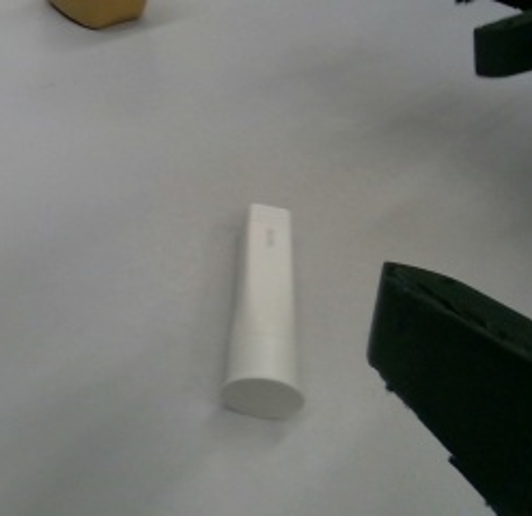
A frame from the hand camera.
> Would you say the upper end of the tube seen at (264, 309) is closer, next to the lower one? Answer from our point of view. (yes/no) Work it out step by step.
Ends: upper (267, 205); lower (260, 418)
Axis, lower to upper (right, down, forward): [0.02, -0.73, 0.68]
Result: no
